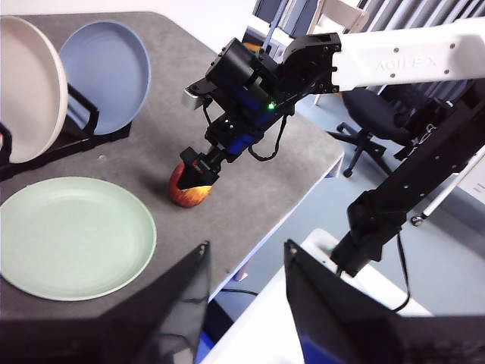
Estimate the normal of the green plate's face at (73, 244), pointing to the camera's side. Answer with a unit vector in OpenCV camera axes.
[0.39, -0.68, -0.62]
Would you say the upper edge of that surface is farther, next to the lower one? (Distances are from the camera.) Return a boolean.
true
